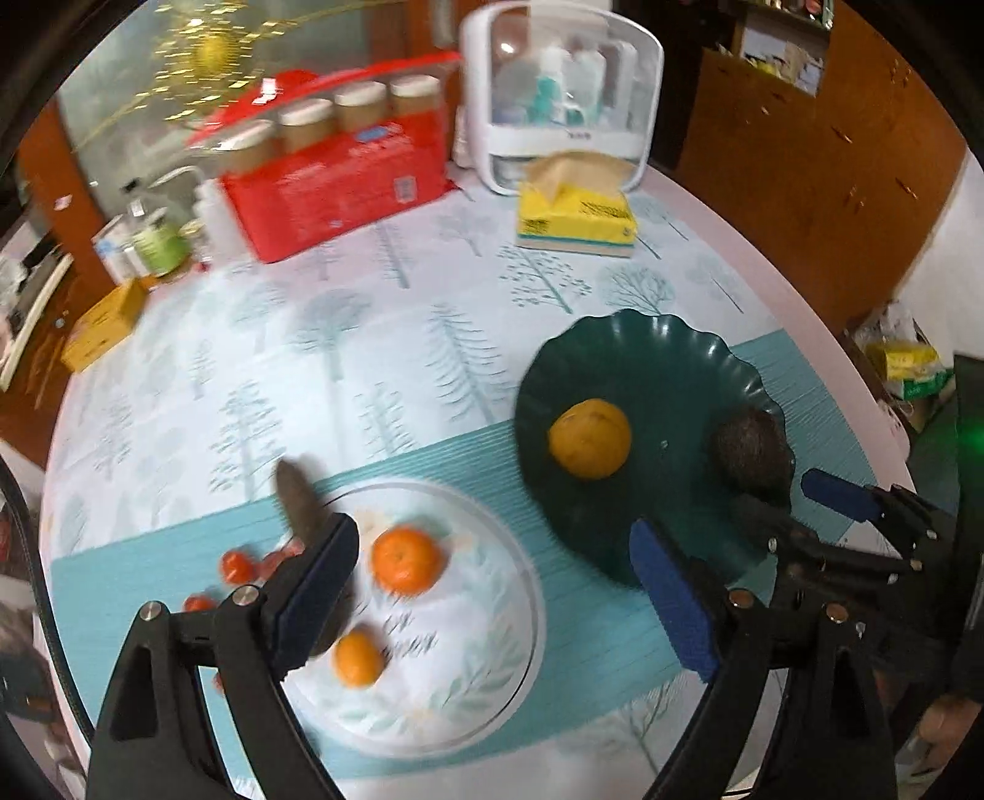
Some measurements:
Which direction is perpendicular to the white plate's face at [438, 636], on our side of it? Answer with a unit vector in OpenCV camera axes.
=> (0.00, -0.53, -0.85)
